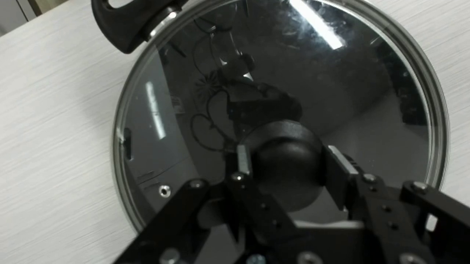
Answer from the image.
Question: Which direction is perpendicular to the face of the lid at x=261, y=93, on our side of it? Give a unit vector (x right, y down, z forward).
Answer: x=-0.07, y=0.15, z=-0.99

